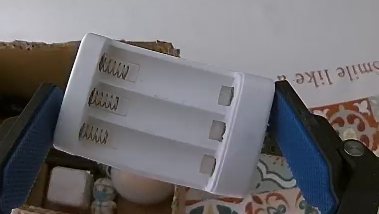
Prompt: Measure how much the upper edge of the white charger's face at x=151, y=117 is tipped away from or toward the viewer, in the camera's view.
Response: away by 1 deg

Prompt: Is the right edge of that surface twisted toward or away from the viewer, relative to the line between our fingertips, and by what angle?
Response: away by 1 deg

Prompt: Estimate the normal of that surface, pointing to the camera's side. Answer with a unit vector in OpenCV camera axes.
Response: (0.10, -0.04, -0.99)

